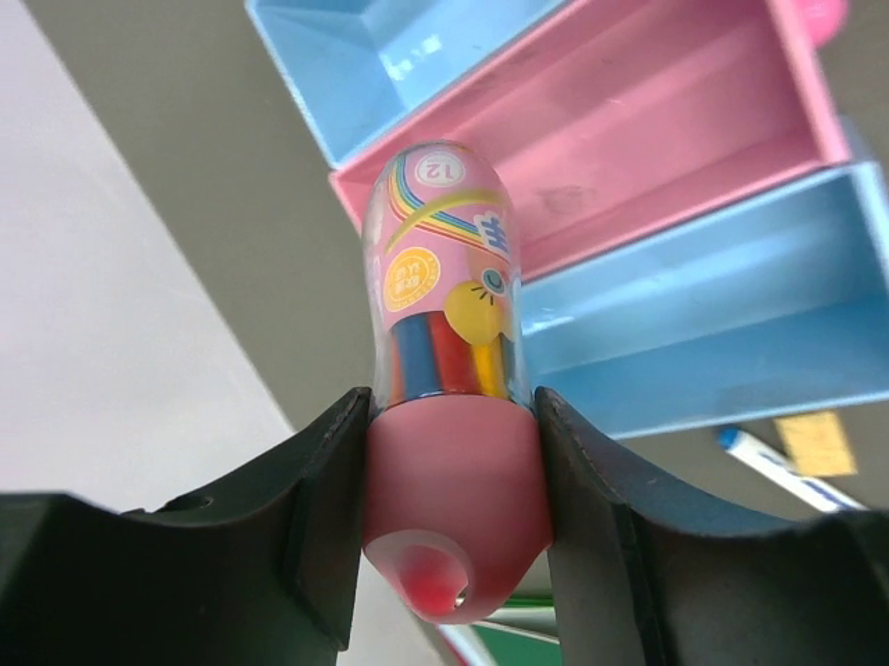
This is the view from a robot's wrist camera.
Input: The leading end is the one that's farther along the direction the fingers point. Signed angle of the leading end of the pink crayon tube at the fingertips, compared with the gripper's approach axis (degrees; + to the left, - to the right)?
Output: 4
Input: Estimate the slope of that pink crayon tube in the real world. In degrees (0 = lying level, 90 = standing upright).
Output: 47 degrees
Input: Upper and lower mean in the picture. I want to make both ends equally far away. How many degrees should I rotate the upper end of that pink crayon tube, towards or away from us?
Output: Turn it towards us by 33 degrees
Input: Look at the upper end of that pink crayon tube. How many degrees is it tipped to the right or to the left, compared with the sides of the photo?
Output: Left by 4 degrees
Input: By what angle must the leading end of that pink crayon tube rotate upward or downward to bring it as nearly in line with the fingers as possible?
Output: Turn it down by 8 degrees
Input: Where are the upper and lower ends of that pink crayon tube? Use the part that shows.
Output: 435,143 and 470,622
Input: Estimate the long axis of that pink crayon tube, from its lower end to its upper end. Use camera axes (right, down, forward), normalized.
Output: (-0.06, -0.84, 0.53)
